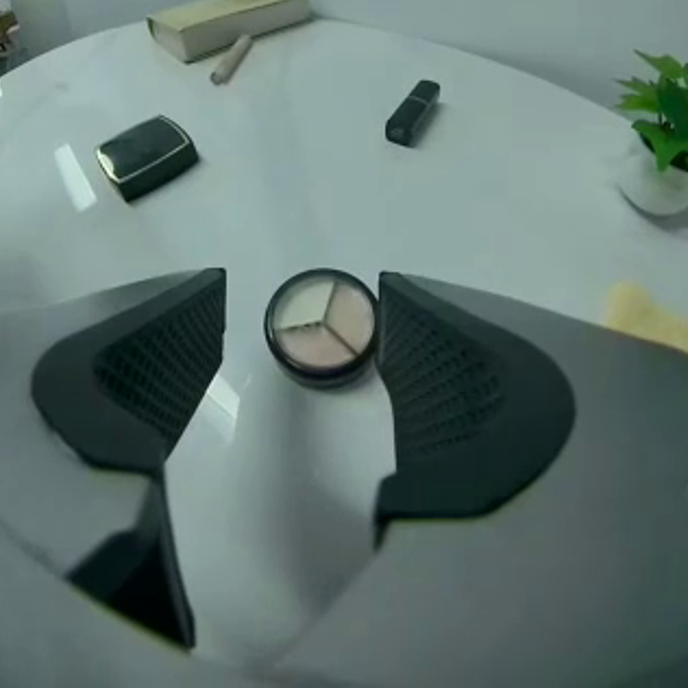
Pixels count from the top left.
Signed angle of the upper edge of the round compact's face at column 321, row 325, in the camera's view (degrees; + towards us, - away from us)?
-20

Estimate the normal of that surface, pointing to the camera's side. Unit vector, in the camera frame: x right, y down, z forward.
[0.01, -0.29, -0.96]

